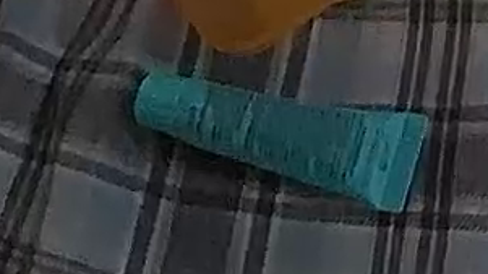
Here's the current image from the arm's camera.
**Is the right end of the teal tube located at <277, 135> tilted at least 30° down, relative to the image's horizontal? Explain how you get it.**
Ends: right <422, 165>; left <135, 94>
Result: Nope

